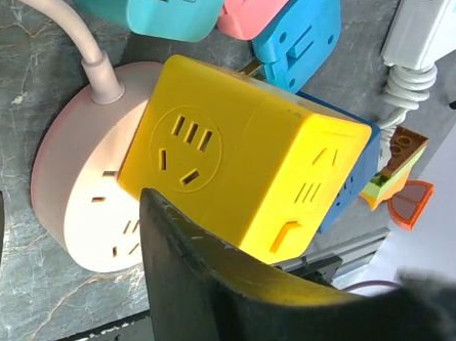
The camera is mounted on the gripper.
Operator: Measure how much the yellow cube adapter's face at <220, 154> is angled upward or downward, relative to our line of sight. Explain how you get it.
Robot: Normal (right, down, forward): (-0.48, -0.01, -0.87)
Result: 3° up.
